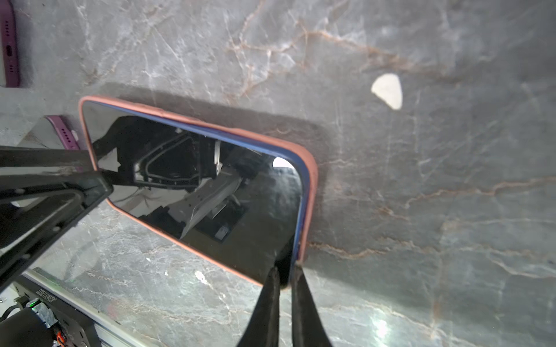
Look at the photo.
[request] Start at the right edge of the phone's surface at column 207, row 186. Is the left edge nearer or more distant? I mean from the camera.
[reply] more distant
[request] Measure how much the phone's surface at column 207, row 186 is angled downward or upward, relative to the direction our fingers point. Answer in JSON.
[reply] {"direction": "up", "degrees": 7}
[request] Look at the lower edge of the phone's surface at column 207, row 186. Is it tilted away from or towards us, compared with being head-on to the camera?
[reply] away
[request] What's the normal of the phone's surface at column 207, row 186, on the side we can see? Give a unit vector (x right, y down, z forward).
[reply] (-0.38, 0.34, -0.86)
